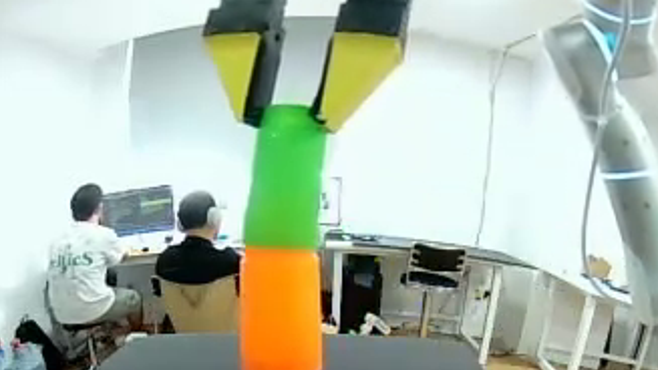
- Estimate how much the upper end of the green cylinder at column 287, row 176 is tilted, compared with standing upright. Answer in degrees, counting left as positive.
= -3
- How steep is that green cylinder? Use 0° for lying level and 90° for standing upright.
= 87 deg
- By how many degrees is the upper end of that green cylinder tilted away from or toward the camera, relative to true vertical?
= 2 deg toward
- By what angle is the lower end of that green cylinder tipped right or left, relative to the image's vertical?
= 5 deg left
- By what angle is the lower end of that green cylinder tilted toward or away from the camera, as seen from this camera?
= 2 deg toward
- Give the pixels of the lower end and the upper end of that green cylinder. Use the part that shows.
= column 282, row 247 and column 294, row 105
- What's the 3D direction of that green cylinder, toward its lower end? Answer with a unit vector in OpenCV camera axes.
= x=-0.09, y=1.00, z=-0.02
